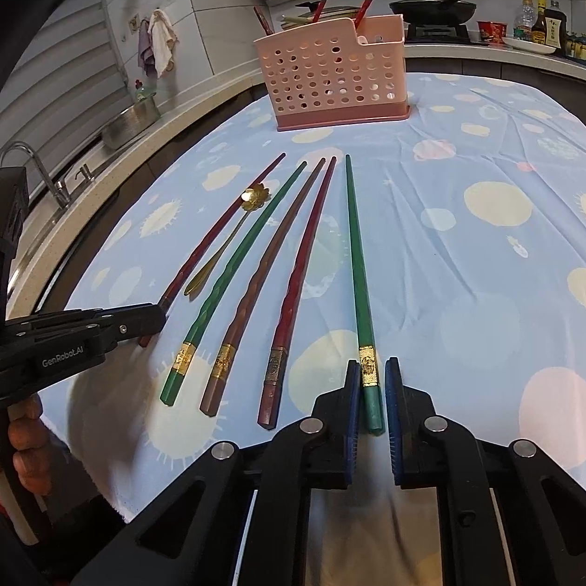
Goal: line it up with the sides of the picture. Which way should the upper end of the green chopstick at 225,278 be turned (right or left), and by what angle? Turn it 30° left
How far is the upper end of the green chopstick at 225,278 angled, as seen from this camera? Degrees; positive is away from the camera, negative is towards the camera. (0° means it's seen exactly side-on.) 33
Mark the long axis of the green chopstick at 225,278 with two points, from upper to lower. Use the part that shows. 305,162 and 165,404
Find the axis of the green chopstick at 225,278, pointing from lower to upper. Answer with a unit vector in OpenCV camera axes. (0.35, -0.80, 0.49)
